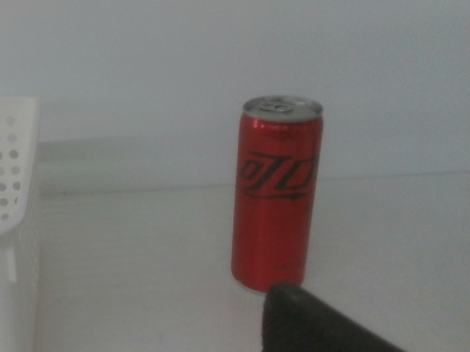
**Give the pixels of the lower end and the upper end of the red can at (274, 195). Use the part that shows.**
(266, 292) and (283, 97)

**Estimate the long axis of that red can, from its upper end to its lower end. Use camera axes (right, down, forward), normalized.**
[-0.04, 0.89, 0.46]

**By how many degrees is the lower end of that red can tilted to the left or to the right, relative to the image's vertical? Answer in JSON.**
{"direction": "left", "degrees": 5}

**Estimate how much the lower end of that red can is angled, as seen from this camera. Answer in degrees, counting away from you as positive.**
30

